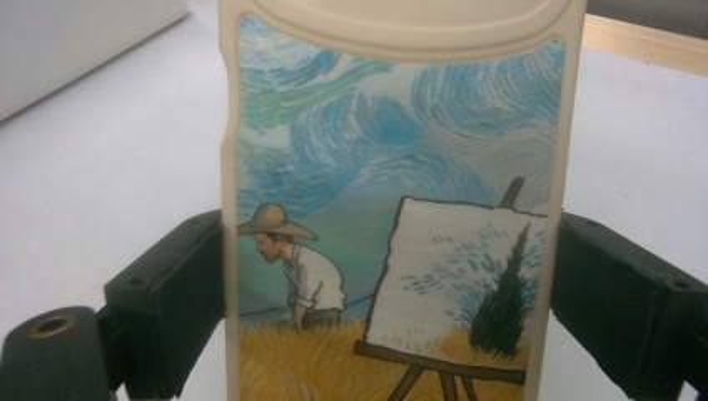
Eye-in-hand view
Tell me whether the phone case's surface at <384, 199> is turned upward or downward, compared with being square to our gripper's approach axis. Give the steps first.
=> Normal (right, down, forward): [-0.04, 0.16, -0.99]
Fingers: [-0.01, -0.29, 0.96]
Result: Up
